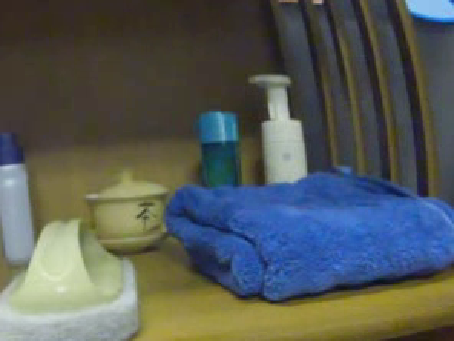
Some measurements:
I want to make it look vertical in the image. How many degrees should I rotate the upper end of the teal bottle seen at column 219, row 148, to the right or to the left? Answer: turn it 3° to the right
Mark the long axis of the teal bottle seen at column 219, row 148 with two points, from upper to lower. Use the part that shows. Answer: column 217, row 111 and column 221, row 186
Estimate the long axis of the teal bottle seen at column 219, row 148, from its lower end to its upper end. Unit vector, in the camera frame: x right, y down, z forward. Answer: (-0.02, -1.00, -0.03)
